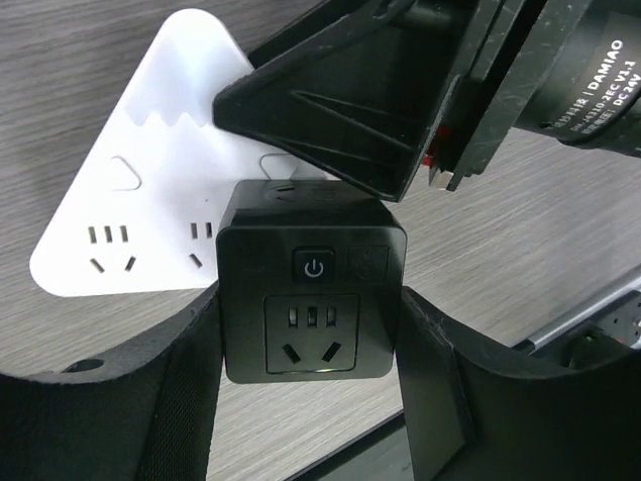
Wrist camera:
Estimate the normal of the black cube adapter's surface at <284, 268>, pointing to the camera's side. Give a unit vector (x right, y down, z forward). (0.07, 0.24, -0.97)
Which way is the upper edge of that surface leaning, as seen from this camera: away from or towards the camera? towards
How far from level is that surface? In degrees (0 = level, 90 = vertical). 20°
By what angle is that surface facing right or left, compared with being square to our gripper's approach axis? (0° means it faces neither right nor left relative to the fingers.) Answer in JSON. {"direction": "right", "degrees": 4}
